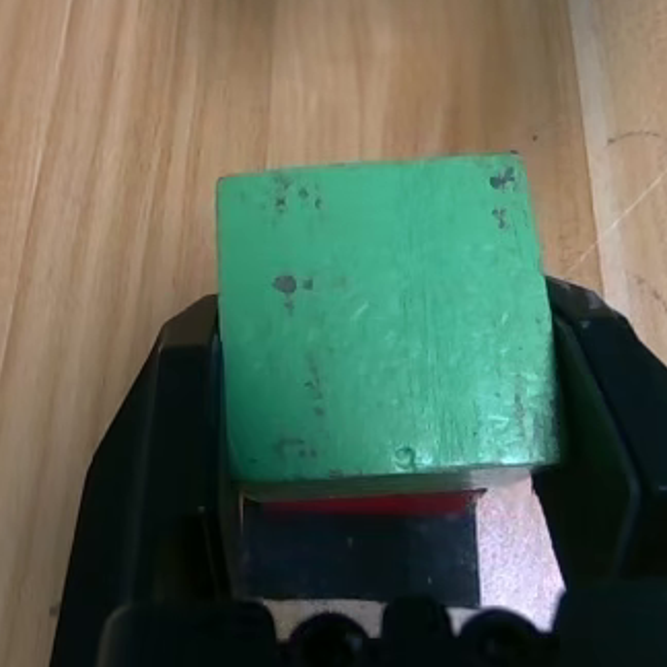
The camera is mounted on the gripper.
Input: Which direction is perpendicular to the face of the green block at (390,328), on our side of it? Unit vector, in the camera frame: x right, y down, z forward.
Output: [0.00, -0.21, -0.98]
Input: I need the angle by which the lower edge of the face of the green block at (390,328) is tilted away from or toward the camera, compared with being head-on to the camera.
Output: 12 degrees toward.
